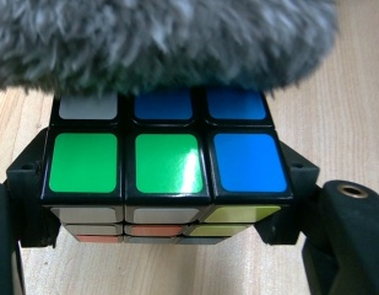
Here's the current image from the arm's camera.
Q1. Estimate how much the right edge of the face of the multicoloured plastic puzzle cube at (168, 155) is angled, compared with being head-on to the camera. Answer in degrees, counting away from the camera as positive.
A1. 7

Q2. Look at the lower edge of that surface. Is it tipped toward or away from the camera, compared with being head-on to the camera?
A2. toward

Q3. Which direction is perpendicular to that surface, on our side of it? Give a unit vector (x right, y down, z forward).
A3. x=0.18, y=-0.40, z=-0.90

